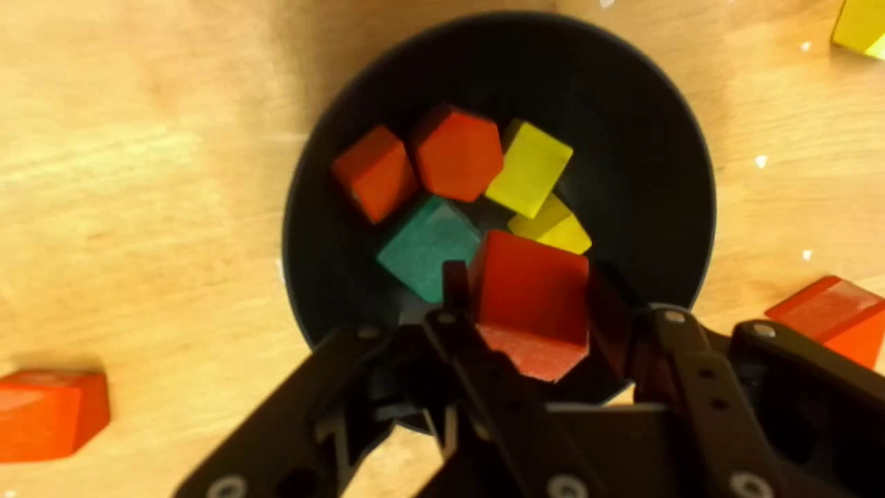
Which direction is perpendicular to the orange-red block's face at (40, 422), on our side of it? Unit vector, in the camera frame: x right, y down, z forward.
(0.22, -0.17, -0.96)
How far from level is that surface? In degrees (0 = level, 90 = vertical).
29 degrees.
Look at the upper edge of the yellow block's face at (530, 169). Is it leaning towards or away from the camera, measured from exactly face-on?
Towards.
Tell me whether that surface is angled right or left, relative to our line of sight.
Right.
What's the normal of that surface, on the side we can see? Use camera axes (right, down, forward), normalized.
(0.10, 0.34, -0.94)
